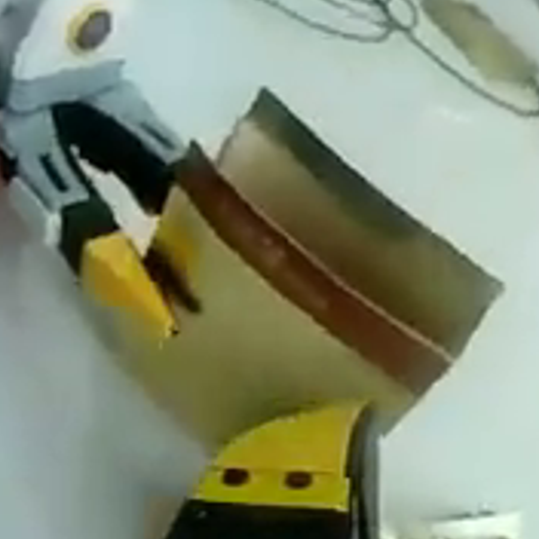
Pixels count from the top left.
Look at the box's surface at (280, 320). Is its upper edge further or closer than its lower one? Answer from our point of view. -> Closer
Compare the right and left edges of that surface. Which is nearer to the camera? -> The right edge
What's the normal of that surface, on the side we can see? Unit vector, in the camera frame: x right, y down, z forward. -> x=-0.58, y=0.43, z=-0.69
